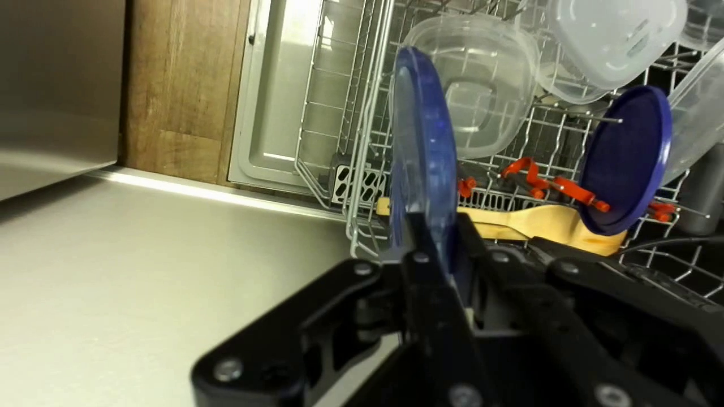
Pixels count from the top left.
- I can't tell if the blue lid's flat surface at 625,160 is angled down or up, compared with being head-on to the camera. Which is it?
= Up
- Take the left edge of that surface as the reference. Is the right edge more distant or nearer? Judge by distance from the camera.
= Nearer
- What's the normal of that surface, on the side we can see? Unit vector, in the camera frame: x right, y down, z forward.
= x=-0.97, y=-0.22, z=0.10
